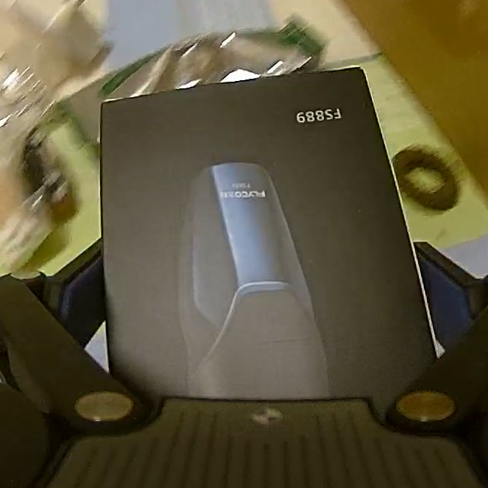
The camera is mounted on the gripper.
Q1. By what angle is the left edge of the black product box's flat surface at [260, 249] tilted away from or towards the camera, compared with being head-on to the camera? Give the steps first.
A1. Normal (right, down, forward): x=-0.07, y=-0.29, z=-0.95
Result: 2 deg away

